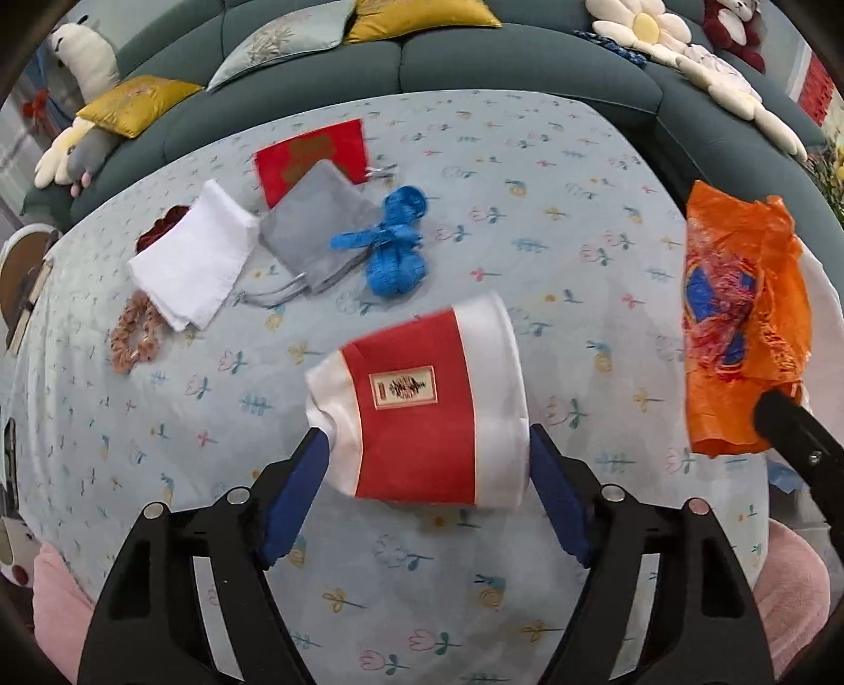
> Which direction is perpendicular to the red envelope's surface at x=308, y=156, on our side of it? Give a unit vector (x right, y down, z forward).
(0.16, 0.58, -0.80)
